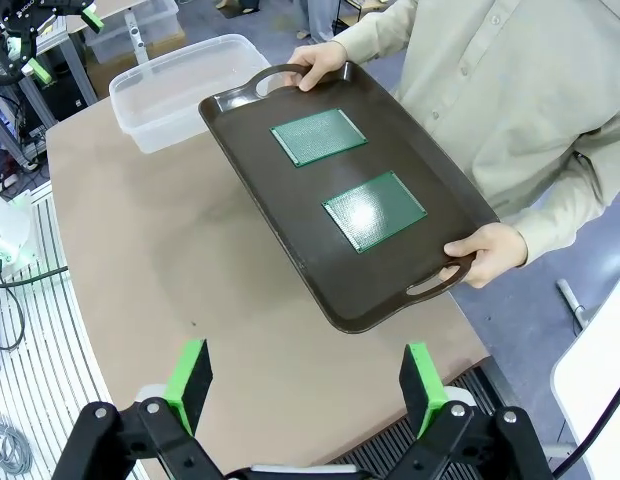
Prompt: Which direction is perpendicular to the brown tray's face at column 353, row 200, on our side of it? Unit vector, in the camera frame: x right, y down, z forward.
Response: x=0.12, y=-0.44, z=-0.89

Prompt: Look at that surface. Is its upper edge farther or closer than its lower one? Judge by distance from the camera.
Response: Farther.

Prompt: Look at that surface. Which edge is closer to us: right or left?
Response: The left edge.

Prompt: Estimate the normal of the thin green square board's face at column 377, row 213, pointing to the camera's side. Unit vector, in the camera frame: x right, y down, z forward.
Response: x=0.12, y=-0.44, z=-0.89

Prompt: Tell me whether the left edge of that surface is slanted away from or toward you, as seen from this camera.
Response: Toward me.

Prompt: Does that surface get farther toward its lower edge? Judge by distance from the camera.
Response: No.

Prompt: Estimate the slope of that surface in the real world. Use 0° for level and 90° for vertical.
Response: 3°.

